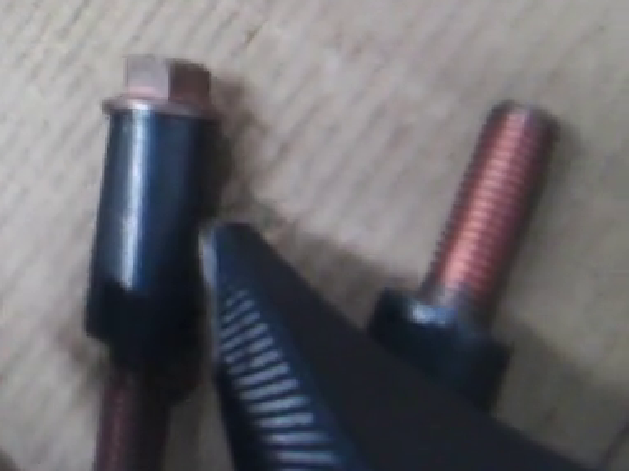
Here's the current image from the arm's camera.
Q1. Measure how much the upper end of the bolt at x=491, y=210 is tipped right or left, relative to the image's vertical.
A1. 18° right

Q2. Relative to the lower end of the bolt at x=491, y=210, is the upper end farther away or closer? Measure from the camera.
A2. Farther away

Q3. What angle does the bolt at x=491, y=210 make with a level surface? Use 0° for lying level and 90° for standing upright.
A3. 7°

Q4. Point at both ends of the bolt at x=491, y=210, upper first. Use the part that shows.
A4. x=525, y=105 and x=458, y=316

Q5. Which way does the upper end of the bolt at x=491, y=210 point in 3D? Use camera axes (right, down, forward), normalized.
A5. x=0.35, y=-0.93, z=0.07

